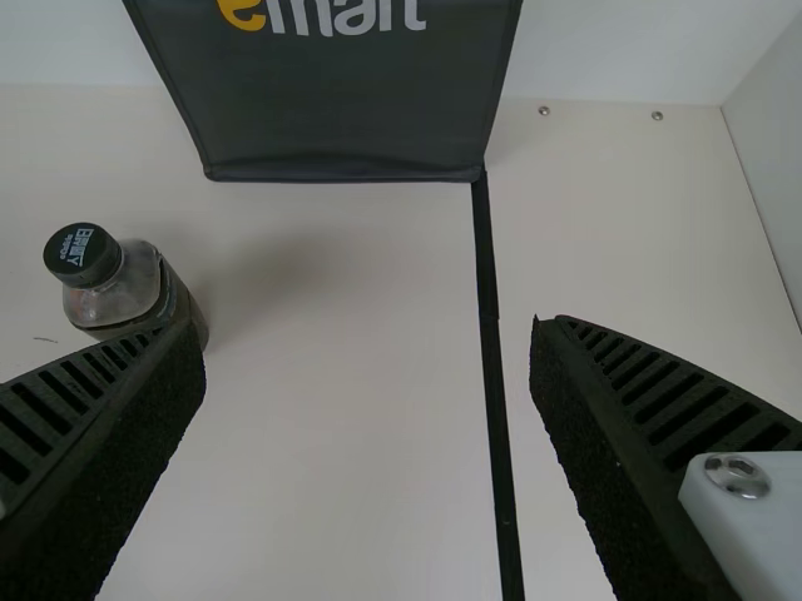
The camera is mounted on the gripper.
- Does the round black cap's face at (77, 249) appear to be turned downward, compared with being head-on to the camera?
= No.
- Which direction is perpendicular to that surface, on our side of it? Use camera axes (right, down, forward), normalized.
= (0.05, -0.39, -0.92)
